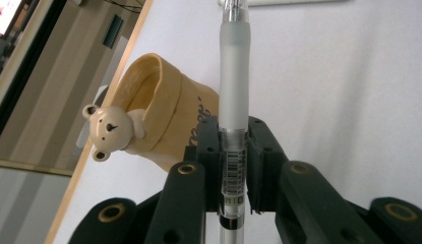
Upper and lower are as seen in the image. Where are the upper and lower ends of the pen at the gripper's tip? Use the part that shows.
<234, 0> and <233, 243>
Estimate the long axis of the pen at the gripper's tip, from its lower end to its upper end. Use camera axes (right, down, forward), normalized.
[0.00, -1.00, -0.08]
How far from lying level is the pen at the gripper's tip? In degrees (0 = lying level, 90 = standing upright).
23 degrees
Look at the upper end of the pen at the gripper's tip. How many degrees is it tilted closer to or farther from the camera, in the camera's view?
Closer to the camera by 6 degrees
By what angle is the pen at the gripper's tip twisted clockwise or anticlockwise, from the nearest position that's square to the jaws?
0 degrees
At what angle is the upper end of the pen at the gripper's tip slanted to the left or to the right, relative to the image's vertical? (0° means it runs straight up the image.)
0 degrees
